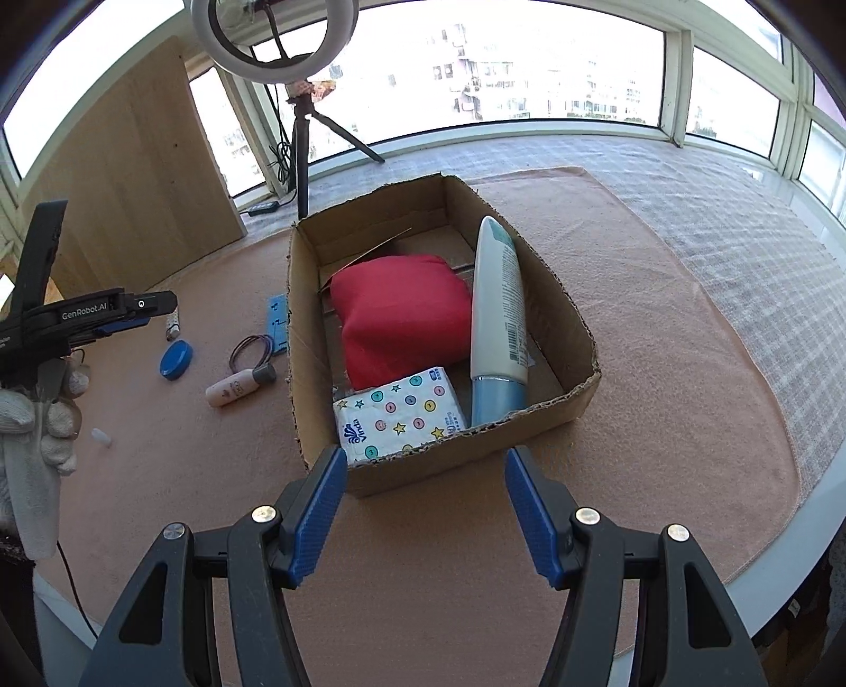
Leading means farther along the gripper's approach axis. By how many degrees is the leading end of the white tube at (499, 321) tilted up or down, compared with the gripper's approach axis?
Up by 61°
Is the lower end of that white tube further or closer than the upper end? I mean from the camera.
Closer
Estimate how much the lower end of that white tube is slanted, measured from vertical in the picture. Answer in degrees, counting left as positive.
-3
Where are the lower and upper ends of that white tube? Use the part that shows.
(501, 428) and (491, 215)
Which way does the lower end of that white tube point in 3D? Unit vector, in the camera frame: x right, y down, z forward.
[-0.04, 0.95, -0.32]
